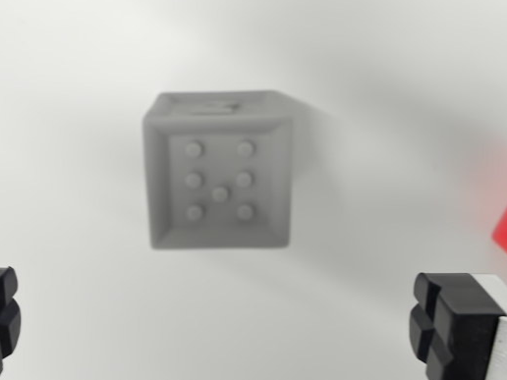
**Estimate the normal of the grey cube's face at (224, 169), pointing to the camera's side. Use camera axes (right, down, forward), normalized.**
x=0.07, y=0.36, z=-0.93

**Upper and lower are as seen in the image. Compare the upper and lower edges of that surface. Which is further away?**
Lower

